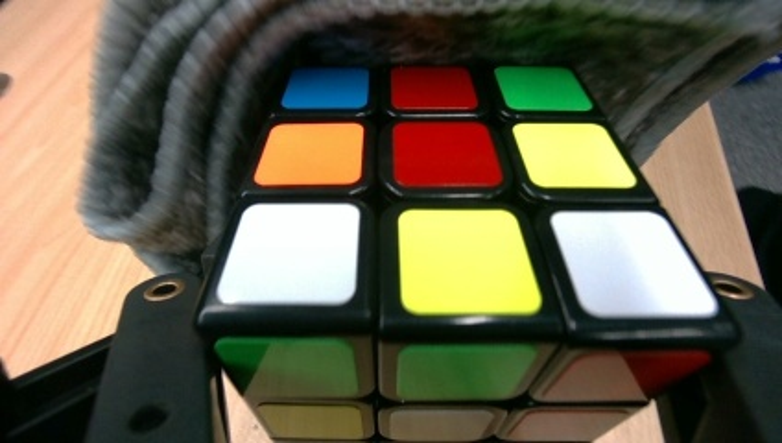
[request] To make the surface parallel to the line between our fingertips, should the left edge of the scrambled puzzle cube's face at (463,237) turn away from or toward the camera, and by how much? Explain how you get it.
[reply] Normal (right, down, forward): [0.00, -0.60, -0.80]
Line between the fingertips: [1.00, 0.00, 0.00]
Result: 0°
